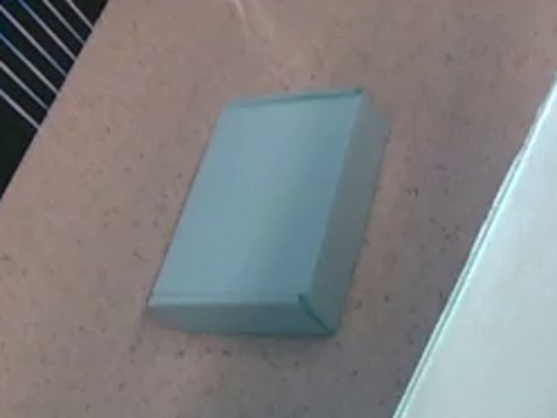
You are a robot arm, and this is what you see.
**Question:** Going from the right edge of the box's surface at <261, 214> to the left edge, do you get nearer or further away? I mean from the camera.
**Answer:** further away

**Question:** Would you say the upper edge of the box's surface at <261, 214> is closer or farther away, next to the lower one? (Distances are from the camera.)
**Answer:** farther away

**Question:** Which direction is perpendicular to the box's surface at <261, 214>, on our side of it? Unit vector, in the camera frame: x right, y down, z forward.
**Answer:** (-0.43, -0.55, -0.72)

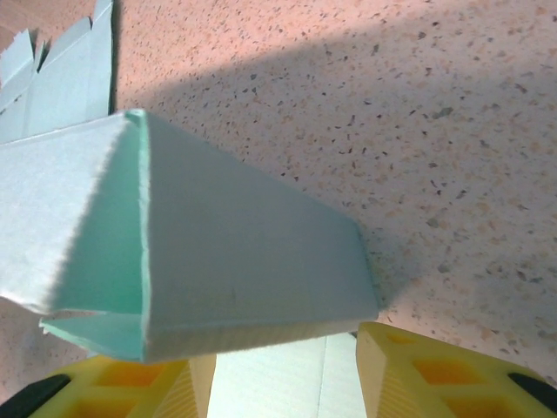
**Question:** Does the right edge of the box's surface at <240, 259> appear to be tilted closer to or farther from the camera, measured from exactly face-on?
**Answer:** farther

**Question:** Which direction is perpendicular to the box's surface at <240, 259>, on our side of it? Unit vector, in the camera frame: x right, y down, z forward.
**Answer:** (0.81, -0.32, -0.49)

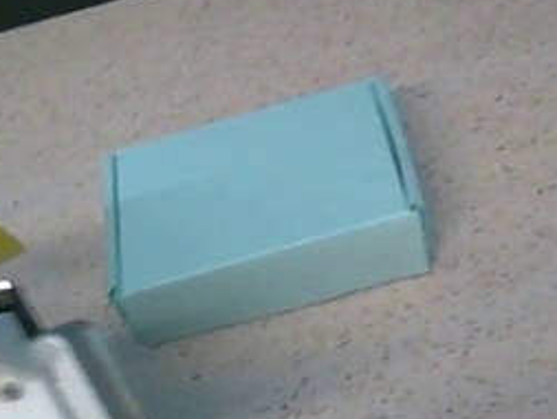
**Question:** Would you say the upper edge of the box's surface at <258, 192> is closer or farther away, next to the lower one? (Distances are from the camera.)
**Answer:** farther away

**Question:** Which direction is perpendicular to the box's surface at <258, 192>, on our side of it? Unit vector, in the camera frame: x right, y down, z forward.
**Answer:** (-0.27, -0.68, -0.69)

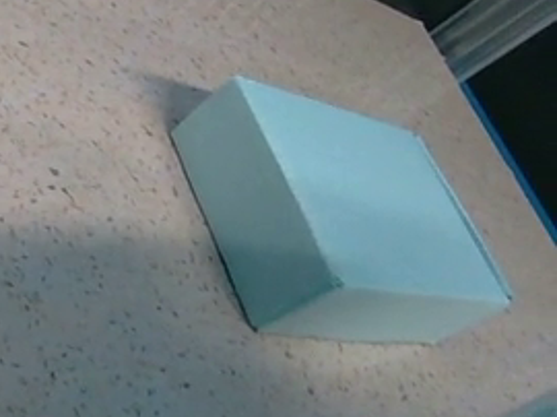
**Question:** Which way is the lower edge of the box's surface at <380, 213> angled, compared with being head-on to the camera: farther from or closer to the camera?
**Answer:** closer

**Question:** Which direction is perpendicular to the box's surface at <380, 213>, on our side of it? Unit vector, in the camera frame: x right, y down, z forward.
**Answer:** (0.74, -0.52, -0.43)

